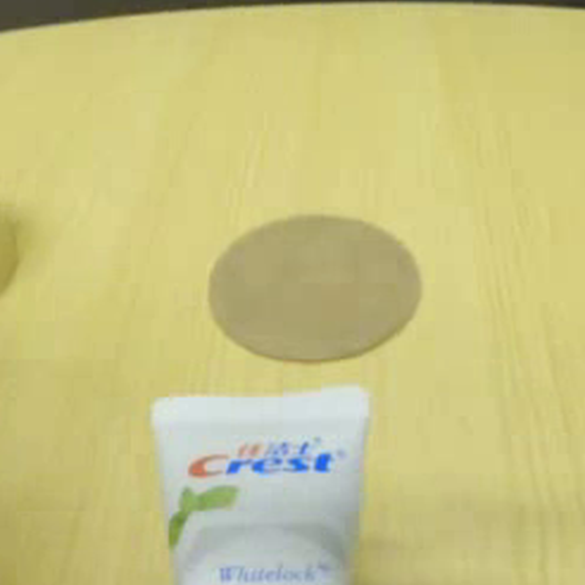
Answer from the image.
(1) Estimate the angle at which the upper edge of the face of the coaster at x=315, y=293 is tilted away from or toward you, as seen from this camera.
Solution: away from me by 43 degrees
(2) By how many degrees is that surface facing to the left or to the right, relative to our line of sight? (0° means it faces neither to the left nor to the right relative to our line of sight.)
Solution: to the left by 4 degrees
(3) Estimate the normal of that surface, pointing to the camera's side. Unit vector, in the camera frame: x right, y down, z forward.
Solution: x=-0.07, y=-0.69, z=-0.73
